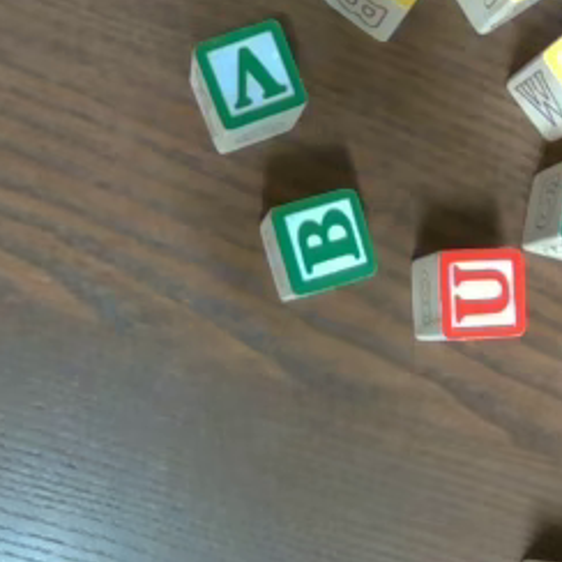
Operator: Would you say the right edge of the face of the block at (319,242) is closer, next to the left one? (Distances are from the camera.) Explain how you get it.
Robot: Normal (right, down, forward): (0.12, -0.09, -0.99)
Result: No.
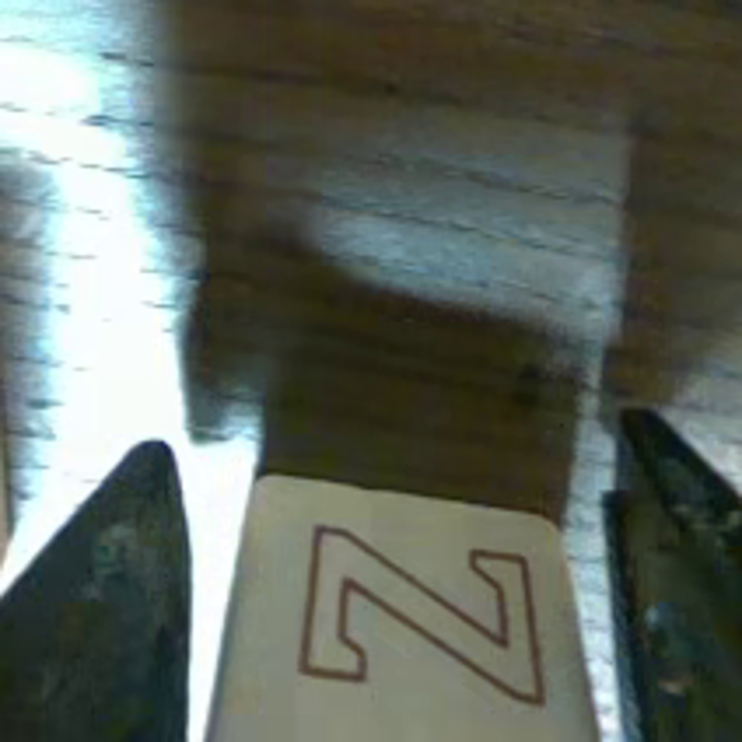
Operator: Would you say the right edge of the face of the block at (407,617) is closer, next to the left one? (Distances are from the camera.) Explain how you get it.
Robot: Normal (right, down, forward): (0.13, -0.85, -0.52)
Result: No.
